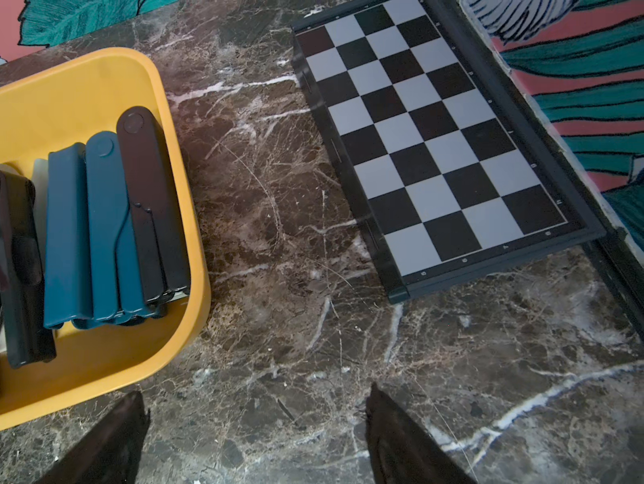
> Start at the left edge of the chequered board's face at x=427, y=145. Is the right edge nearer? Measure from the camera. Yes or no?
No.
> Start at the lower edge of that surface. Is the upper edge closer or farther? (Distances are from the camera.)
Farther.
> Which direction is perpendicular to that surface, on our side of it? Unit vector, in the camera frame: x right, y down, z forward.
[0.10, -0.31, -0.94]
